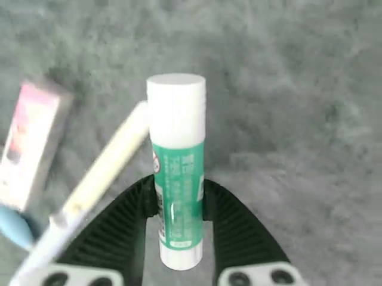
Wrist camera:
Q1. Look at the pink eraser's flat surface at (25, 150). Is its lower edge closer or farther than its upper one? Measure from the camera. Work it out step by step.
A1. Normal (right, down, forward): (-0.02, 0.33, -0.94)
Result: farther

